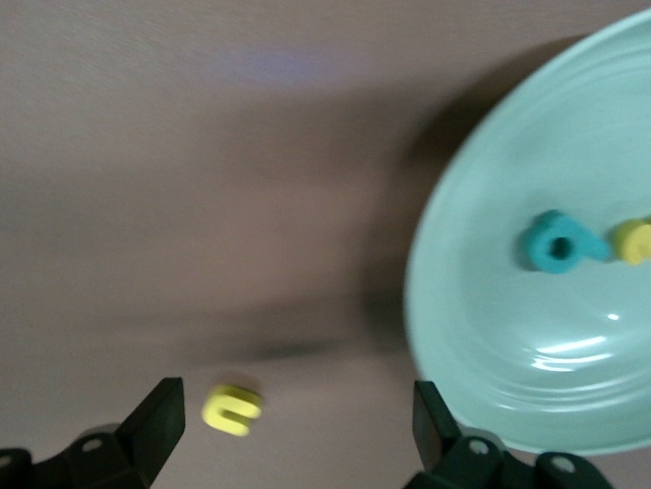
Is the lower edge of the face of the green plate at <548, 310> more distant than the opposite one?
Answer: yep
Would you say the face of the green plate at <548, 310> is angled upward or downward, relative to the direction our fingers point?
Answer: downward
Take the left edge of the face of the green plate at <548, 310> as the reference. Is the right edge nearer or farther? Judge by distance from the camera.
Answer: farther
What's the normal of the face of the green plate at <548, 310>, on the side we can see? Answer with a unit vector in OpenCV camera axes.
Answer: (0.09, 0.37, -0.92)
